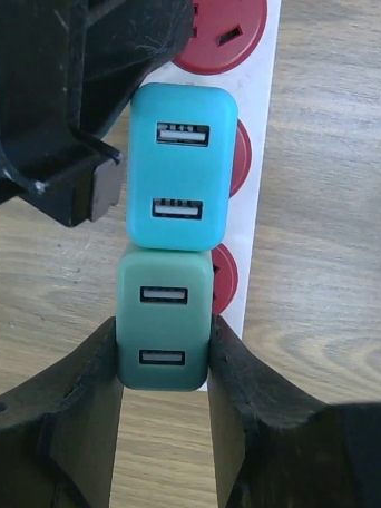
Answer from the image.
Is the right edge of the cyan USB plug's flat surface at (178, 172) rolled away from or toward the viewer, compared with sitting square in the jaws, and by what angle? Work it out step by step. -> Normal (right, down, forward): [0.06, 0.22, -0.97]
Line between the fingertips: [1.00, -0.01, 0.01]
Result: 3 degrees away
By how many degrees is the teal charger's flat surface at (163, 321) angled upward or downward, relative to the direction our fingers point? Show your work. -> Normal (right, down, forward): [0.02, 0.19, -0.98]
Fingers: [-0.02, -0.74, 0.67]
Result: 37 degrees up
